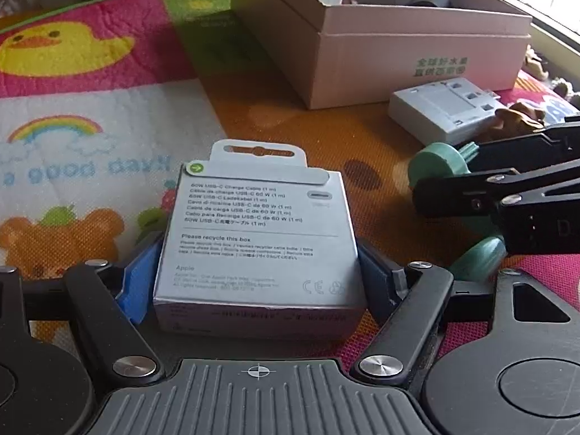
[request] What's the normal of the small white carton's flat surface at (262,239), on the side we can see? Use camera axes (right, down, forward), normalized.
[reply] x=0.12, y=-0.67, z=-0.73
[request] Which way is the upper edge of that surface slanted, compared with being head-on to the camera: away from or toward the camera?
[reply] Away from the camera
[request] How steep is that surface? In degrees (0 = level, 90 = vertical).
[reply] 2 degrees
